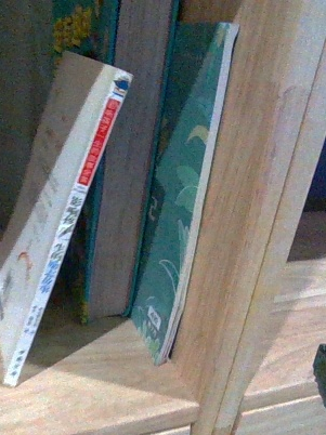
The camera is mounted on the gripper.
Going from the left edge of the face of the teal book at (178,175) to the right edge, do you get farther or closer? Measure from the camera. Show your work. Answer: Normal (right, down, forward): (-0.89, 0.04, -0.45)
Result: Closer
